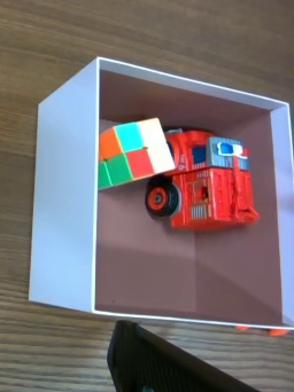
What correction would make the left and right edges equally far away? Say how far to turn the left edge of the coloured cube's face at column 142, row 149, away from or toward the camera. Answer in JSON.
{"turn": "away", "degrees": 37}

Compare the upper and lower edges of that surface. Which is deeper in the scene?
The upper edge

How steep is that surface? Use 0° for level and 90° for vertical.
6 degrees

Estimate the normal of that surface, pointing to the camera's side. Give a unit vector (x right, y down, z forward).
[0.60, -0.14, -0.79]

